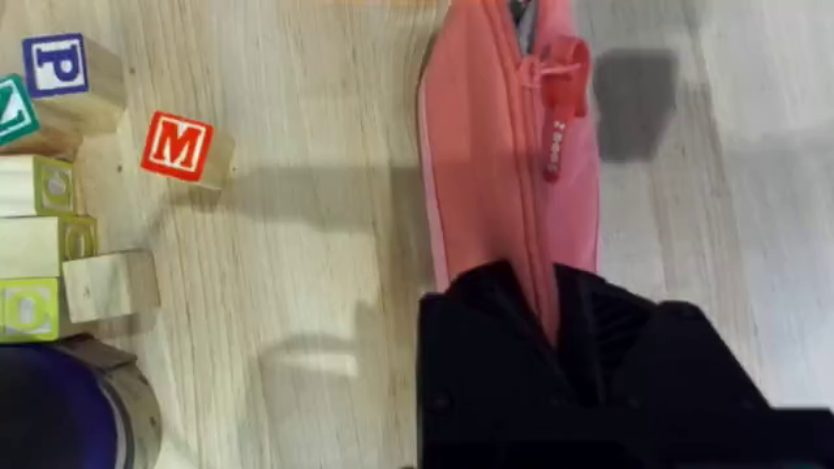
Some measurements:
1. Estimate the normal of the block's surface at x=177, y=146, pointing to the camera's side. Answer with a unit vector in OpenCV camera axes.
(0.02, -0.03, -1.00)
